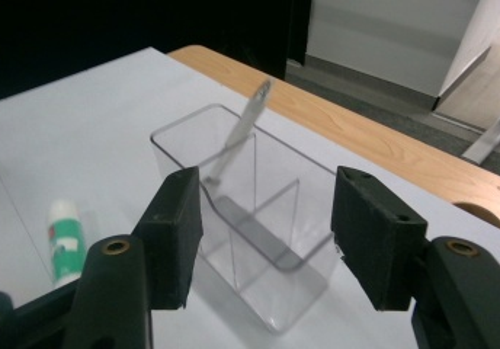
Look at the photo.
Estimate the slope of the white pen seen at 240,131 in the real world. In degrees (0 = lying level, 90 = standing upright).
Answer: 56 degrees
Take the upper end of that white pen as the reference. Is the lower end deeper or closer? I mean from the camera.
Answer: deeper
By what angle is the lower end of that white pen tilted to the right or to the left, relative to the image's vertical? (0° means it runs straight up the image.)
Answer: 30 degrees left
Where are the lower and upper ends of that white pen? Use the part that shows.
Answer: 210,183 and 271,78
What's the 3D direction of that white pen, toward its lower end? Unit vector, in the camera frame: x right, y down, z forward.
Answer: x=-0.49, y=0.78, z=0.39
